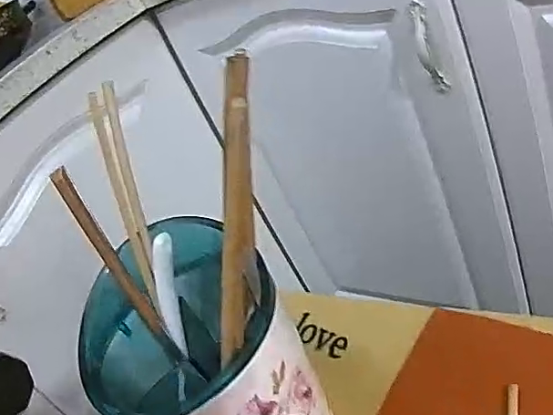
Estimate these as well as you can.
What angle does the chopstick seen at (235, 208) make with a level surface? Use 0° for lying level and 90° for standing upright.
60 deg

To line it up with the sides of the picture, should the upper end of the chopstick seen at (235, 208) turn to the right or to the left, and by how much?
turn it left by 1 deg

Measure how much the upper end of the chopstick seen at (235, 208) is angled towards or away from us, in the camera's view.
towards by 25 deg

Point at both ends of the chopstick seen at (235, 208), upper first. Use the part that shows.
(242, 52) and (237, 365)

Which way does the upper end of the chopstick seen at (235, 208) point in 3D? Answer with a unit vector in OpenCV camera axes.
(0.04, -0.92, -0.38)

